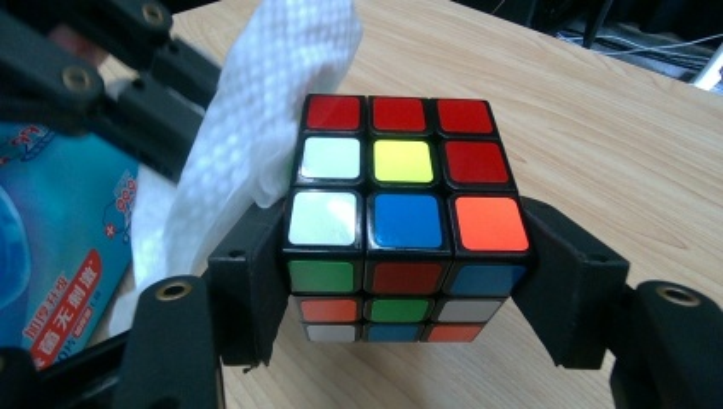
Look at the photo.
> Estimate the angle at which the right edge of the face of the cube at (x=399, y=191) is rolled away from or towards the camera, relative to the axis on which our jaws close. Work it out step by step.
Normal (right, down, forward): x=0.02, y=-0.60, z=-0.80
Line between the fingertips: x=1.00, y=0.01, z=0.01
Result: Away from the camera by 1 deg
